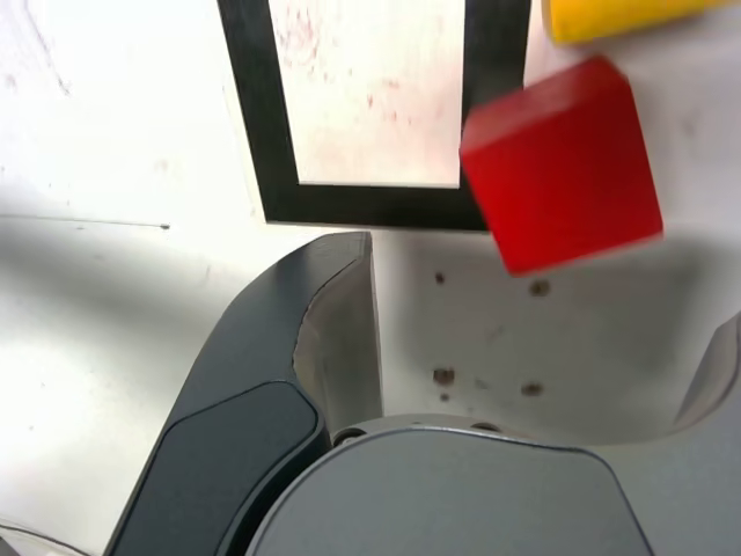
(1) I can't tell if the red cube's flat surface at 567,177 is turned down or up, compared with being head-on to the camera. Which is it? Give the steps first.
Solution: Normal (right, down, forward): [-0.27, 0.54, -0.80]
Result: down
